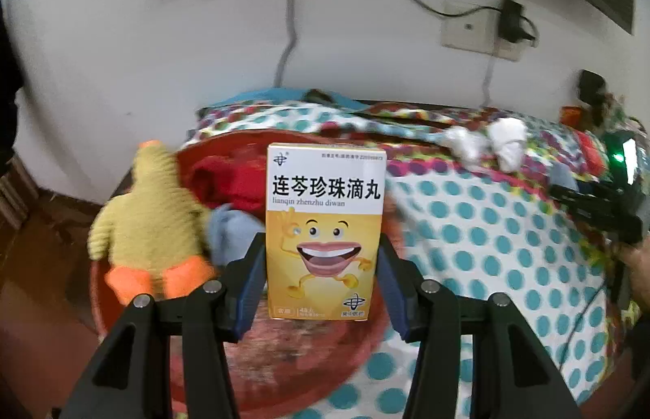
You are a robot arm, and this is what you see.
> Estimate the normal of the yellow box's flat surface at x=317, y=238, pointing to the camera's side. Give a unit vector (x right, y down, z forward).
x=0.03, y=0.20, z=-0.98
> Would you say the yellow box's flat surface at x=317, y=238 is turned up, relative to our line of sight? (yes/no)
No.
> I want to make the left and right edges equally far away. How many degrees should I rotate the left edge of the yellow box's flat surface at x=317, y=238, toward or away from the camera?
0 deg.
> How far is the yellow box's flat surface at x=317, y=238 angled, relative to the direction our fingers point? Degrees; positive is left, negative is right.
0
